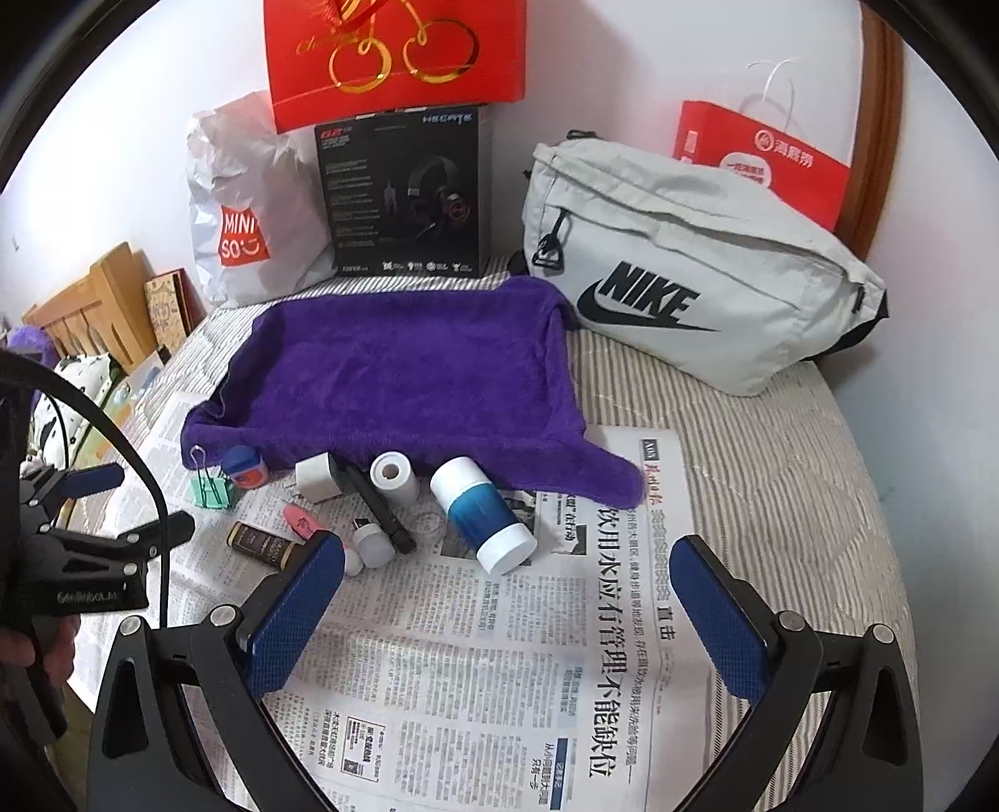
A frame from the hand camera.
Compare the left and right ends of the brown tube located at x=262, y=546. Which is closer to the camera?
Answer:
right
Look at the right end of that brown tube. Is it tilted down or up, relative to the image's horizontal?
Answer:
down
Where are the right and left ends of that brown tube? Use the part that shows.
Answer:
x=296, y=559 and x=229, y=531
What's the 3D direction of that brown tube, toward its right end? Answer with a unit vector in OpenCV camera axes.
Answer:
[0.98, 0.14, -0.13]
